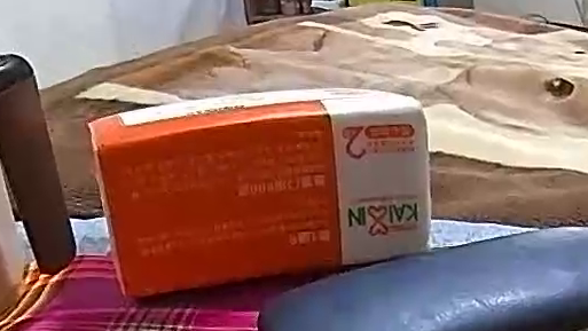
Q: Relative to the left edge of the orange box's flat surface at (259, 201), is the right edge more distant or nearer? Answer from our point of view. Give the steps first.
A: Normal (right, down, forward): x=0.28, y=0.16, z=-0.95
Result: More distant
